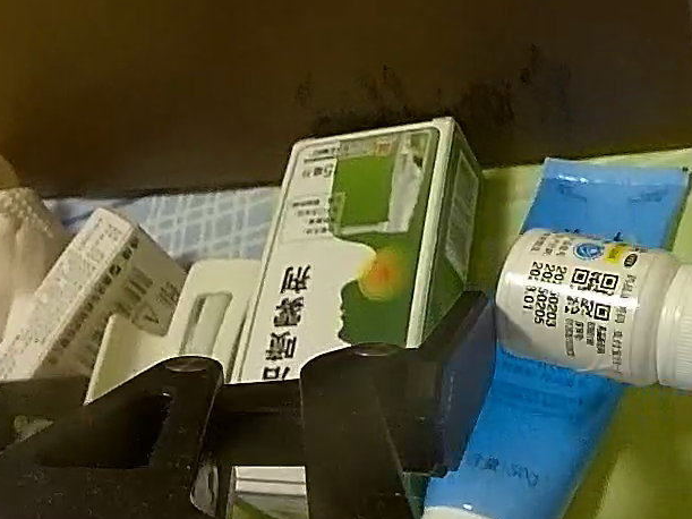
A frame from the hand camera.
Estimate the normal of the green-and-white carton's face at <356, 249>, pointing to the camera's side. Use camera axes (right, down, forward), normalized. x=-0.44, y=-0.52, z=-0.73
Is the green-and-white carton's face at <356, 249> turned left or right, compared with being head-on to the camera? left
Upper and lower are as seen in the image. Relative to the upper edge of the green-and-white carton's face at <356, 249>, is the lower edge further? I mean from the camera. no
